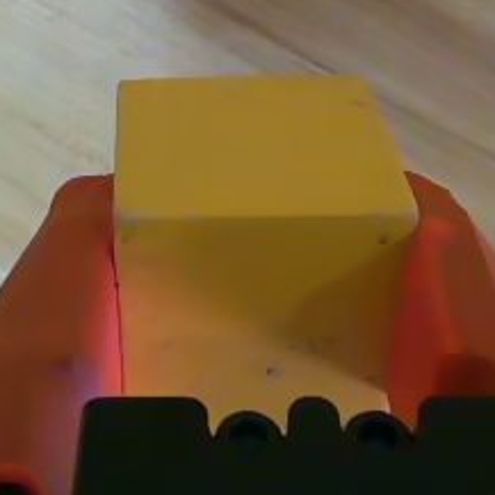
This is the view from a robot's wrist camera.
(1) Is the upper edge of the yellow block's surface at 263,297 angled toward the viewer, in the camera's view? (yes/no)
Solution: yes
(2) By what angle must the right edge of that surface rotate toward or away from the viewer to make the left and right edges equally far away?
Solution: turn it 5 degrees toward the viewer
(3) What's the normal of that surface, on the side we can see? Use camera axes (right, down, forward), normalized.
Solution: (0.05, 0.64, -0.76)
